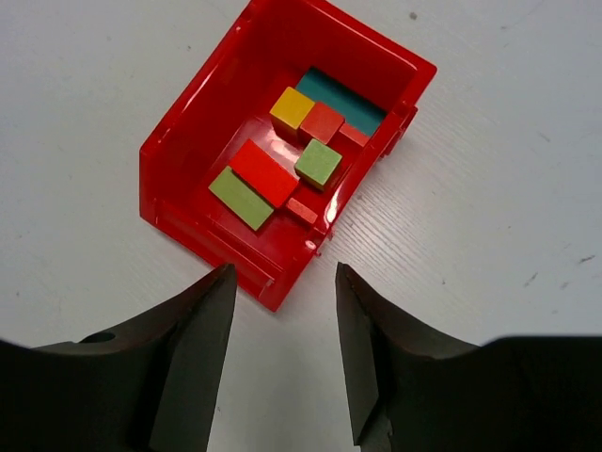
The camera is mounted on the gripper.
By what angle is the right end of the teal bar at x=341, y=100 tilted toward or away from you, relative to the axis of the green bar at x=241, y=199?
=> 0°.
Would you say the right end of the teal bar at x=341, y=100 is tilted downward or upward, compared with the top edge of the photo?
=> Down.
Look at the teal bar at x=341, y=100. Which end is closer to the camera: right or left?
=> Right.
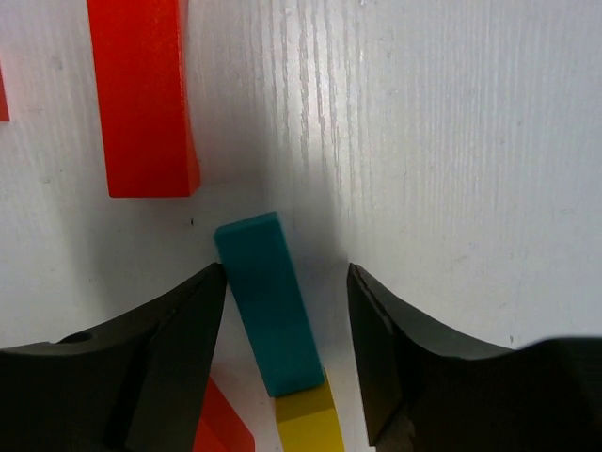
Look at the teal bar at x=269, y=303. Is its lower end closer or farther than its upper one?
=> Farther.
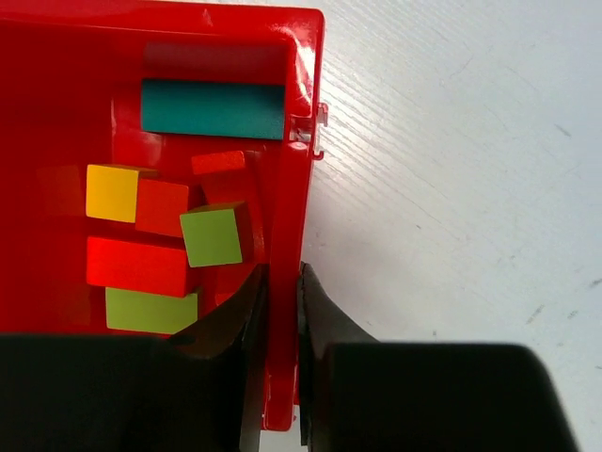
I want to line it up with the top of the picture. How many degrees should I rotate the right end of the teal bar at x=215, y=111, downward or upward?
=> Turn it up by 4°.
